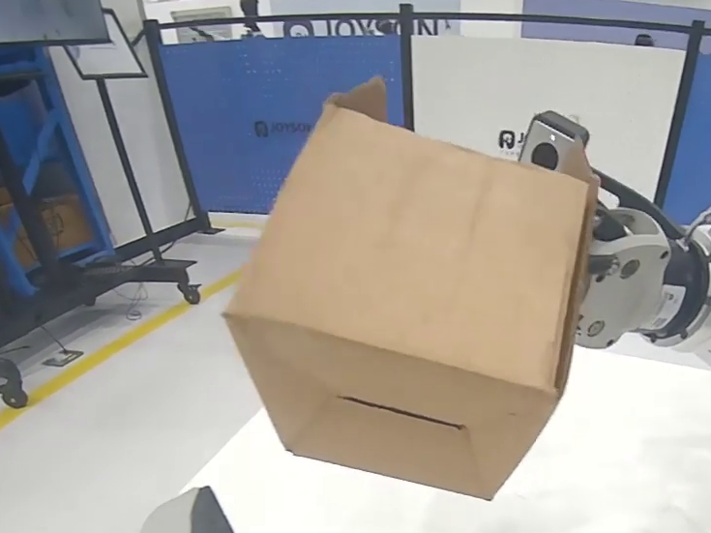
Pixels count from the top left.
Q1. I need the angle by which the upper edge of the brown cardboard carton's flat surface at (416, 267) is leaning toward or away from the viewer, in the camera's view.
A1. 42 deg away

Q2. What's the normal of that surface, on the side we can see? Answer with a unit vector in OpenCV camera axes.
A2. [-0.07, -0.67, -0.74]

